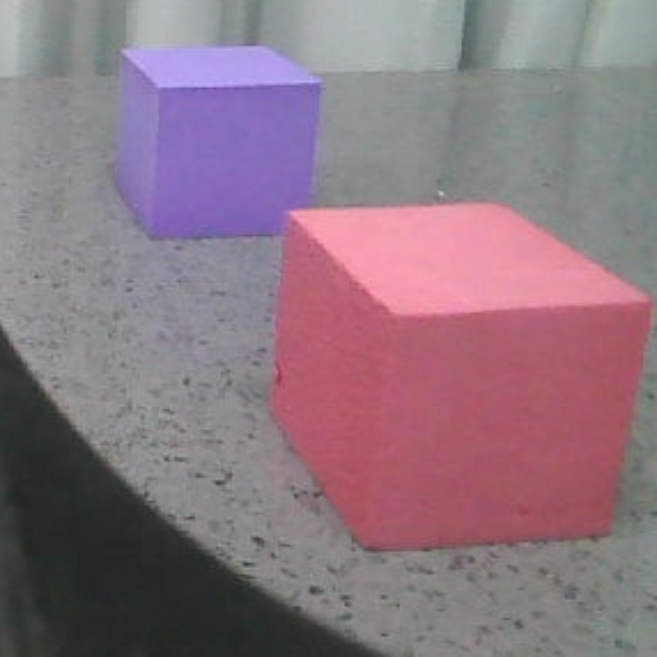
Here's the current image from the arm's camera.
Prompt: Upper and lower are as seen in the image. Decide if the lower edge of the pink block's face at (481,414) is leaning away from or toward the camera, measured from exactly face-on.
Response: Away from the camera.

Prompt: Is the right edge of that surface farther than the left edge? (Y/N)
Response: Y

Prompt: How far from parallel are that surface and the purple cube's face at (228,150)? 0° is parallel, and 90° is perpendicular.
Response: 1°.

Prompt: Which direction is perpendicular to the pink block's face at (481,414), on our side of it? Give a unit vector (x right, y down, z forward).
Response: x=0.37, y=0.45, z=-0.81

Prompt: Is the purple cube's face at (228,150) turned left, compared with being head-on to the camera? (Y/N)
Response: N

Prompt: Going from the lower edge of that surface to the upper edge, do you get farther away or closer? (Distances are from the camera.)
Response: Closer.

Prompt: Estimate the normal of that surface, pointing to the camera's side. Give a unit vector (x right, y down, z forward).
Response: x=0.36, y=0.44, z=-0.82

